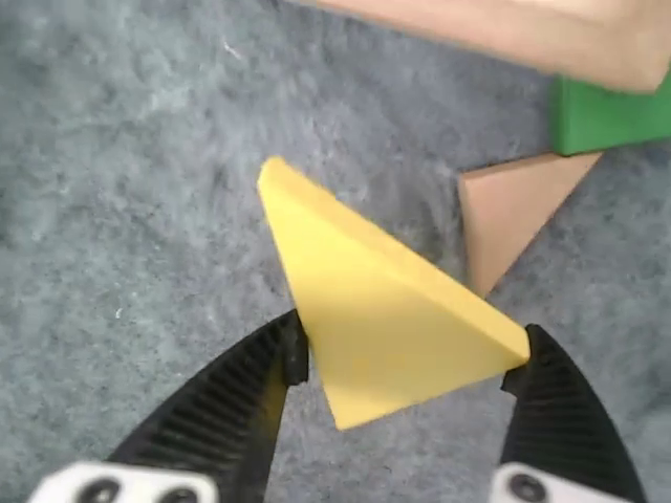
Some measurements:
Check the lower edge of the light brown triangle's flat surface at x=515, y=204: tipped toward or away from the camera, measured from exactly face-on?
away
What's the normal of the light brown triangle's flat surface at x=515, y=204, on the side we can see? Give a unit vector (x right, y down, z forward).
x=0.01, y=0.32, z=-0.95
